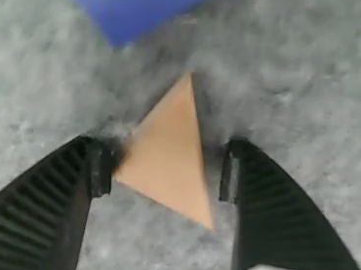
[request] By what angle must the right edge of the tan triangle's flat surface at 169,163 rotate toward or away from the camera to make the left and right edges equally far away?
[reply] Turn it away from the camera by 8°.
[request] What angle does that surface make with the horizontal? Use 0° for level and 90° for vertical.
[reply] 4°.
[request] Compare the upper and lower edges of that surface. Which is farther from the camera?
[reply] Lower.
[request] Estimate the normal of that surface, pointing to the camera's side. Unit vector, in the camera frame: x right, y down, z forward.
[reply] (-0.08, 0.62, -0.78)
